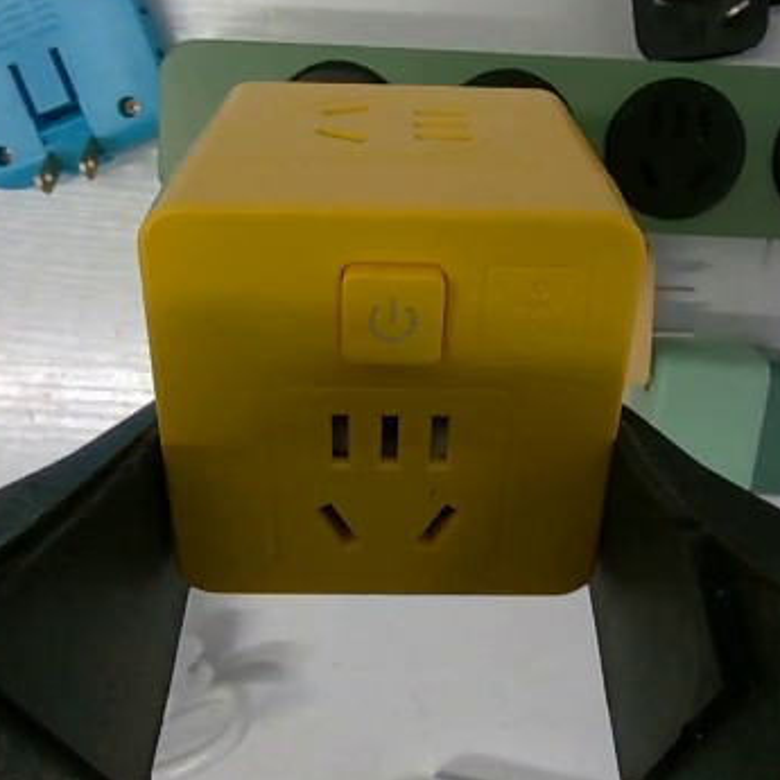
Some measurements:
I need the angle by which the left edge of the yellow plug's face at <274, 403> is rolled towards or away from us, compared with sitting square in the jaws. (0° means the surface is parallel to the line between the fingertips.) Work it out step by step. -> Normal (right, down, forward): x=0.00, y=0.52, z=-0.86
Line between the fingertips: x=1.00, y=0.00, z=-0.05
Result: 3 degrees towards
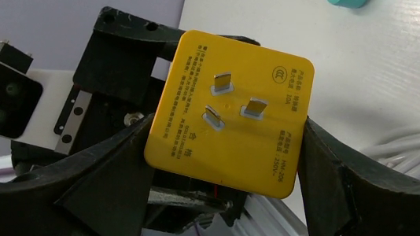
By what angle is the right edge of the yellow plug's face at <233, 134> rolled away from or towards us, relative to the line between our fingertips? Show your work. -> Normal (right, down, forward): x=-0.03, y=-0.16, z=-0.99
Line between the fingertips: x=0.99, y=0.01, z=-0.10
Result: 4 degrees away
